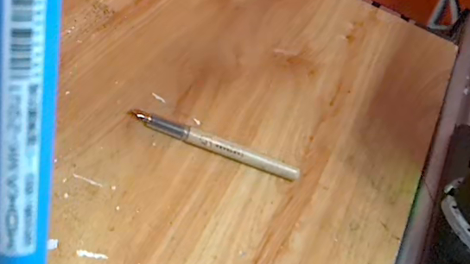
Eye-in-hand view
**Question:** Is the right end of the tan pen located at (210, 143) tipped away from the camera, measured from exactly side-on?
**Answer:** Yes.

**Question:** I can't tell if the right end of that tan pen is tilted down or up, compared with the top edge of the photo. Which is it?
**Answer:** Down.

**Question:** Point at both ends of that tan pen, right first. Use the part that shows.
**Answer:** (299, 176) and (130, 113)

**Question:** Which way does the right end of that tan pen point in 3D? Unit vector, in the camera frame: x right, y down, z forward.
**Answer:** (0.93, 0.30, 0.19)

